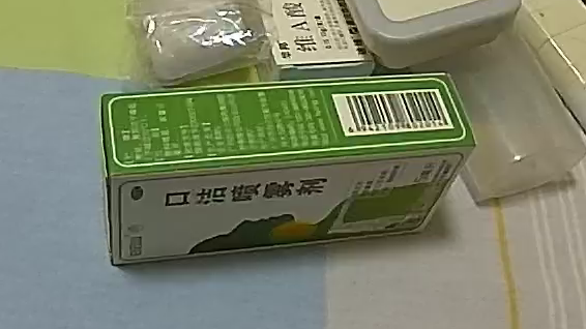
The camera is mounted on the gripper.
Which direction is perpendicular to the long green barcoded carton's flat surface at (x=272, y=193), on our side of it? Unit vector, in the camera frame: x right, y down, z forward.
[0.22, 0.80, -0.55]
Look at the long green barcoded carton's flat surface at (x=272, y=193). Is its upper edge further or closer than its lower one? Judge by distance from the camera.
closer
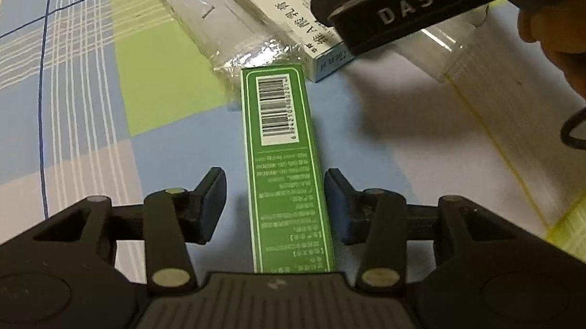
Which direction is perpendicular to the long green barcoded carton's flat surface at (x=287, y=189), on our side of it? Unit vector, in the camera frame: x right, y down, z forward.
[-0.01, -0.42, -0.91]
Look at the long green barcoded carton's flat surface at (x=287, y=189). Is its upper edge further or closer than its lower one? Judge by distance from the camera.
further
